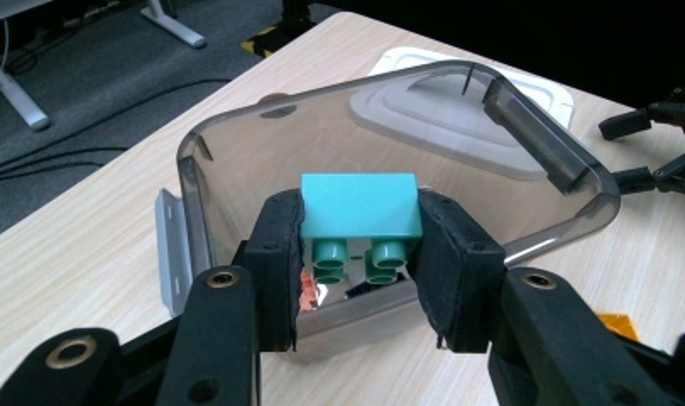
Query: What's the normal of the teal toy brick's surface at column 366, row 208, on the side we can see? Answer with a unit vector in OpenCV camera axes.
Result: (0.08, -0.51, -0.86)
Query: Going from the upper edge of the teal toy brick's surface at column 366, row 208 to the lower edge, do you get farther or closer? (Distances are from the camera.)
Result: Closer.
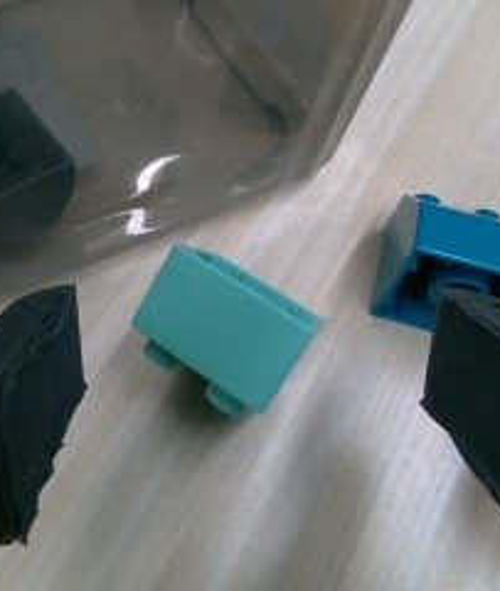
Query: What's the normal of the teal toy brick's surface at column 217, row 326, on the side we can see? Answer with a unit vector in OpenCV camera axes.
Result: (-0.01, -0.01, -1.00)
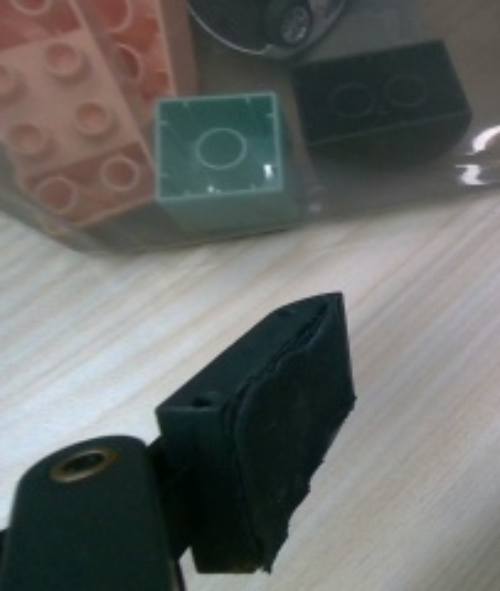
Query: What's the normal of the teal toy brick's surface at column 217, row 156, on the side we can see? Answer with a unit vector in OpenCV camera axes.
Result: (-0.29, -0.28, -0.91)
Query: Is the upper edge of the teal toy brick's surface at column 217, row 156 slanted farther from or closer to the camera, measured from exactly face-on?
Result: Farther from the camera.
